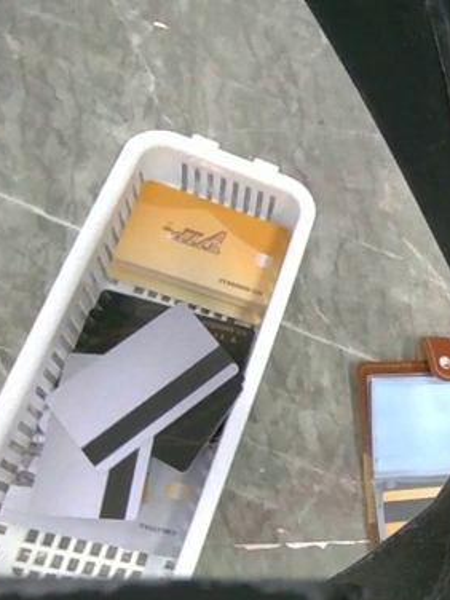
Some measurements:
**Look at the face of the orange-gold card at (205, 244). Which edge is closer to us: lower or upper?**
Lower

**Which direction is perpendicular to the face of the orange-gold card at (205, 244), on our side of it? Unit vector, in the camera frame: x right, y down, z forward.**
[0.04, -0.36, -0.93]

